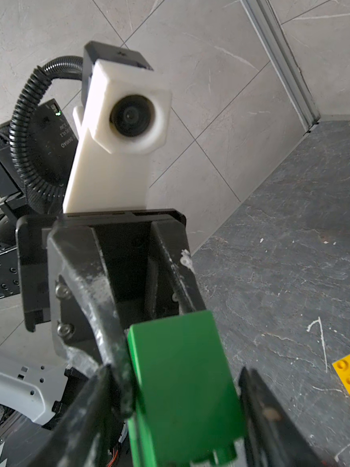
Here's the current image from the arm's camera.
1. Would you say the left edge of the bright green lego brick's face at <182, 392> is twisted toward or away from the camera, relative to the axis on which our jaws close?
Toward
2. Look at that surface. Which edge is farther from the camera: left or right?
Right
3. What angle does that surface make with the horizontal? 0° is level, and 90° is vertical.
54 degrees
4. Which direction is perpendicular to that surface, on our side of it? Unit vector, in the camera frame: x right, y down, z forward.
(0.15, -0.52, -0.84)
